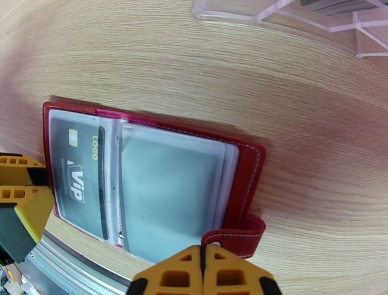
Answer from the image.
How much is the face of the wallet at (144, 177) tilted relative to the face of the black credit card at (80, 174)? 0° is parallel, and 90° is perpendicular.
2 deg

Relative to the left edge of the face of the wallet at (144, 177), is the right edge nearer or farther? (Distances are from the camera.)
nearer

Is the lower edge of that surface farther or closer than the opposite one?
farther

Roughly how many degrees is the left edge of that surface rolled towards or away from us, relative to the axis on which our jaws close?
away from us by 12 deg

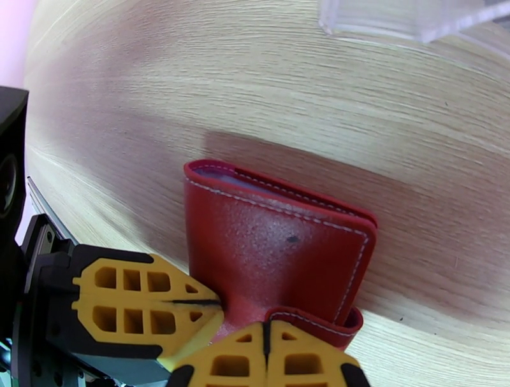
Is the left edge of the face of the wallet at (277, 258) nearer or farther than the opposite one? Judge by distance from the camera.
farther

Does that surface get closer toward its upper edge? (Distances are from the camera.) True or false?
true

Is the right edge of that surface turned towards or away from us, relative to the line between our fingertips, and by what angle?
towards us by 30 deg

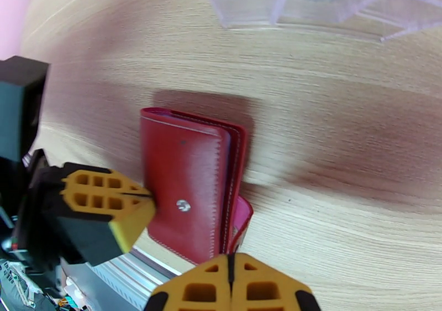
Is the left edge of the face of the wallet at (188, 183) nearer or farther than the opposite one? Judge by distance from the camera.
farther

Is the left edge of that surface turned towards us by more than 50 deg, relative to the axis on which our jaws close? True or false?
false

